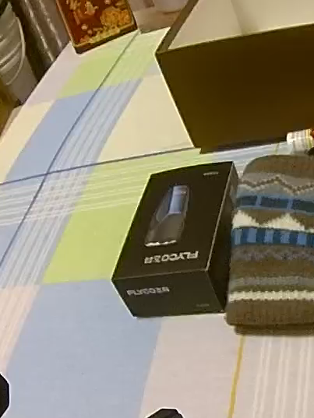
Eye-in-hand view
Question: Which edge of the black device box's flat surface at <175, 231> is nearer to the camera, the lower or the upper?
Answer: Lower.

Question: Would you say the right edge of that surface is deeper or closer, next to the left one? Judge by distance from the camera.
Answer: Closer.

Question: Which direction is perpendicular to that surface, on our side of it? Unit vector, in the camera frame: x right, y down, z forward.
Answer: (-0.36, -0.73, -0.58)

